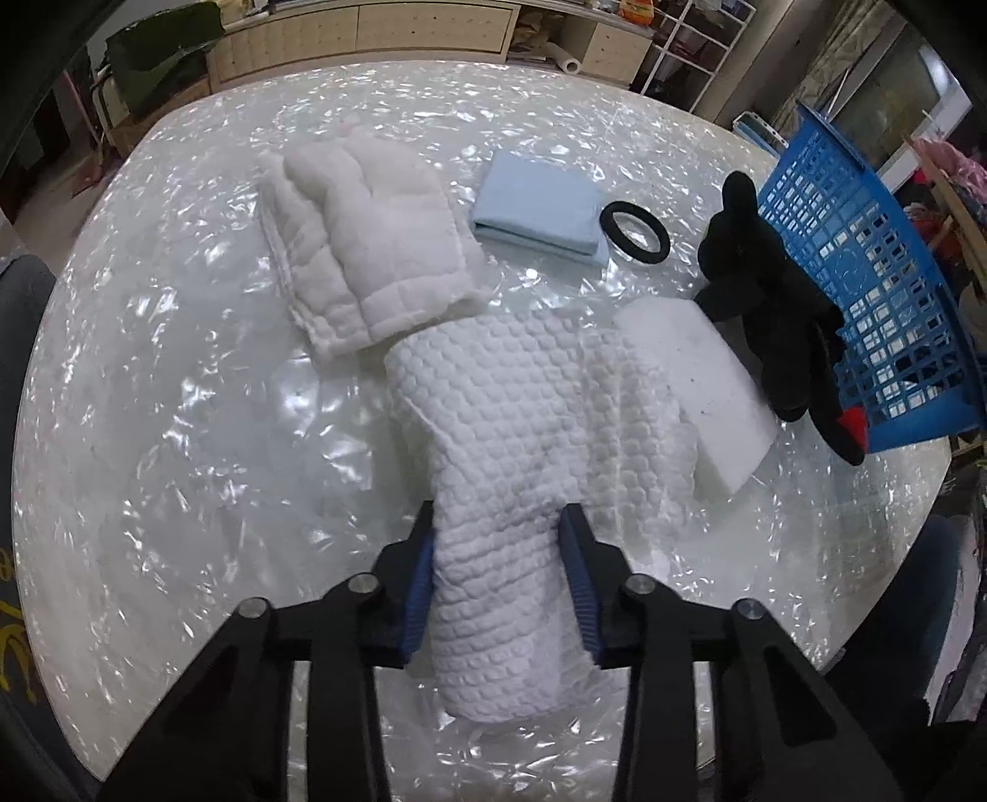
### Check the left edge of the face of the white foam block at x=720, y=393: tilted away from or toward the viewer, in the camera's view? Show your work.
Normal (right, down, forward): (0.17, -0.37, -0.92)
Result: Toward the viewer.

